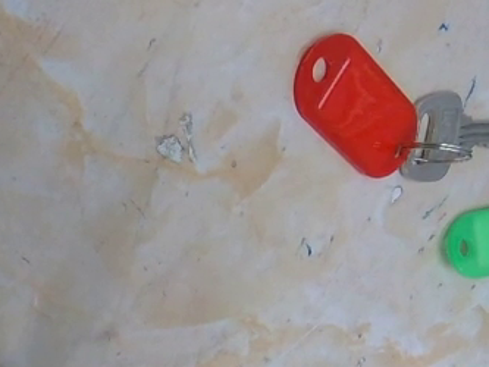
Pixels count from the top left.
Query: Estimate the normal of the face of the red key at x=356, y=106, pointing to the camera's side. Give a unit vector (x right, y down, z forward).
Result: [0.62, 0.13, -0.78]
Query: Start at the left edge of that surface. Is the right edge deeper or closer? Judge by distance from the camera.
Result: Deeper.
